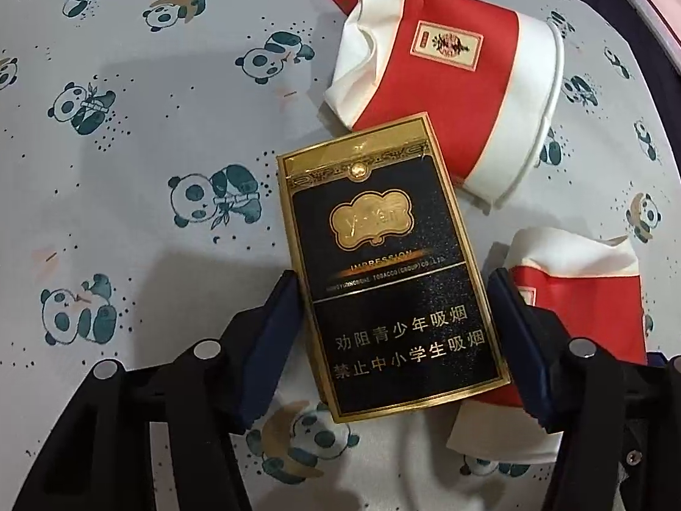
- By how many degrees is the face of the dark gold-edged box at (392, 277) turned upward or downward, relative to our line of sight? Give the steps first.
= Normal (right, down, forward): (-0.26, -0.10, -0.96)
Result: 2 degrees upward
